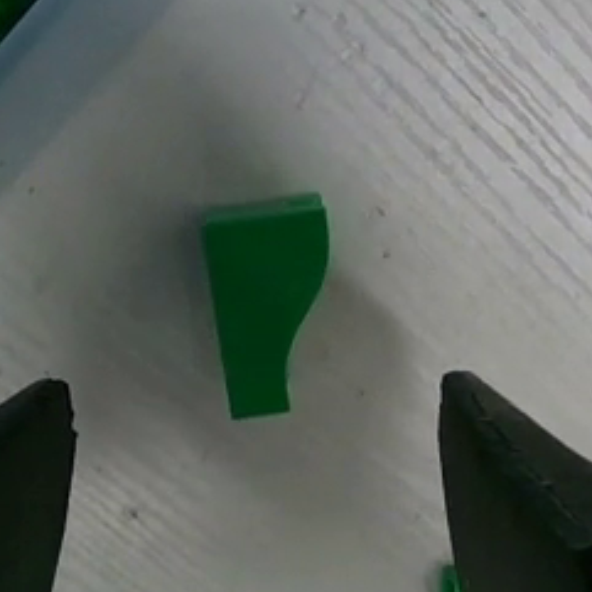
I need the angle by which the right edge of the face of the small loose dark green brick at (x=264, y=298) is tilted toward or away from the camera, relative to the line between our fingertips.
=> away by 3 degrees
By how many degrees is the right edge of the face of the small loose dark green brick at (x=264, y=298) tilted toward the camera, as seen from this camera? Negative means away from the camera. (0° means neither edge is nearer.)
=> -1
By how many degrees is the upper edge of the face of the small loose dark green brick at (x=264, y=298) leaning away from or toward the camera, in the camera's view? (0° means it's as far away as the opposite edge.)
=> toward by 16 degrees
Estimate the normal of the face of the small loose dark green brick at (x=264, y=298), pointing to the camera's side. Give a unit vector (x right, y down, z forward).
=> [0.05, 0.28, -0.96]
